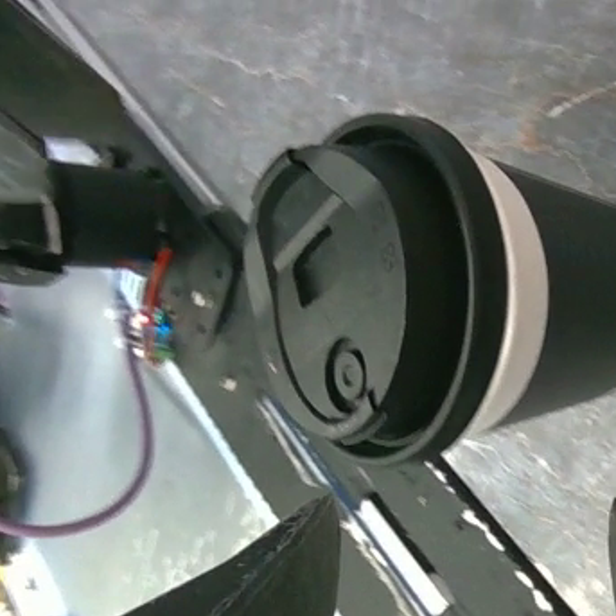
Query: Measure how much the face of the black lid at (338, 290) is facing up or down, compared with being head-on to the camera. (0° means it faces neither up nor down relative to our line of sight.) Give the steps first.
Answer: Normal (right, down, forward): (-0.84, 0.04, -0.54)
Result: 2° down
